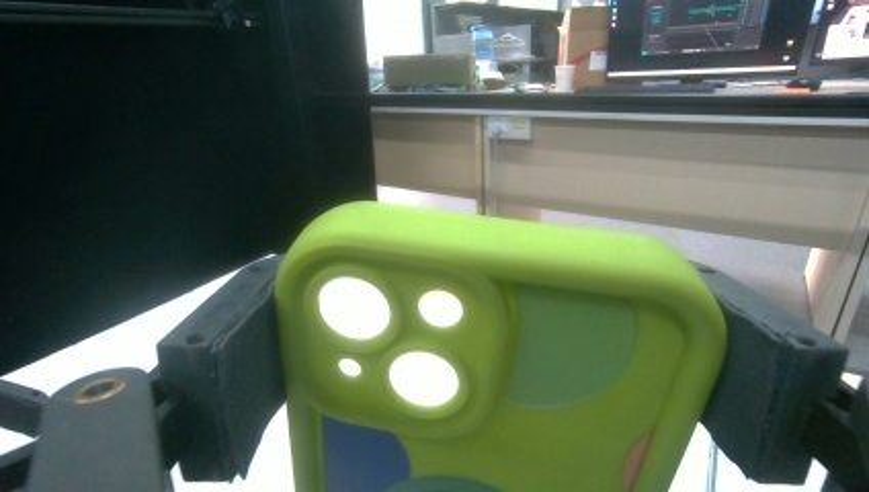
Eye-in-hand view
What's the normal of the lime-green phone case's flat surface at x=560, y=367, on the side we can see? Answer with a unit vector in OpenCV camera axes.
x=-0.12, y=0.31, z=-0.94

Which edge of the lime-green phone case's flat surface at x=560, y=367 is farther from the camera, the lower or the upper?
the lower edge

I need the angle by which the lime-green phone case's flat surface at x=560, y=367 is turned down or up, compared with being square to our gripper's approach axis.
0°

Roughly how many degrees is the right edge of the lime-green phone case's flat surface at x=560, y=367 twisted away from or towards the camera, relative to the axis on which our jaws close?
towards the camera by 7°

